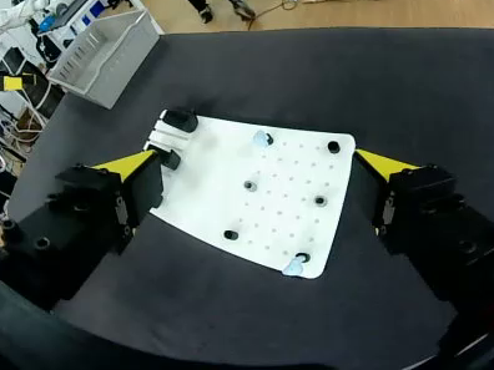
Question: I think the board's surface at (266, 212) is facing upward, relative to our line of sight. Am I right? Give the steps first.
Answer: Normal (right, down, forward): [-0.42, -0.28, -0.86]
Result: Yep.

